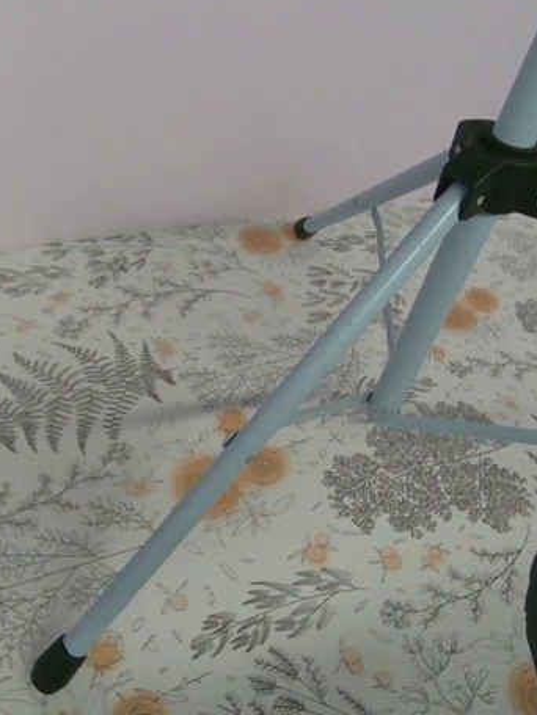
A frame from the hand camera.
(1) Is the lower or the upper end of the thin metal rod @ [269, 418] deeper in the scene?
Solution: Lower
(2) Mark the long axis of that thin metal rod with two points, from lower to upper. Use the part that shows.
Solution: [68, 651] and [464, 190]
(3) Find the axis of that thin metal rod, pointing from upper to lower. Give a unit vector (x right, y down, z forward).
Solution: x=-0.64, y=0.76, z=0.11
